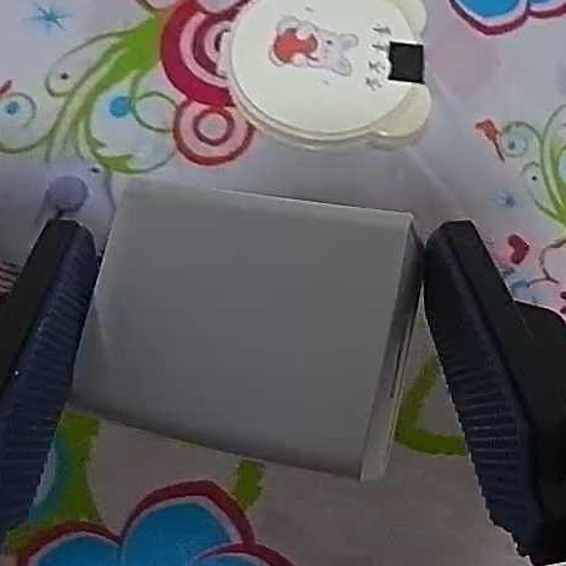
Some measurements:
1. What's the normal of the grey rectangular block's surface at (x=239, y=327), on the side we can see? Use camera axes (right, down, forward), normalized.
x=-0.21, y=-0.20, z=-0.96
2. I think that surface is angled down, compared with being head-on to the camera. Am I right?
No.
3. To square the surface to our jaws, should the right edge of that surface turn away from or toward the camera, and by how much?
Turn it away from the camera by 14°.
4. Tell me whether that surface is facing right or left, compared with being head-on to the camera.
Left.
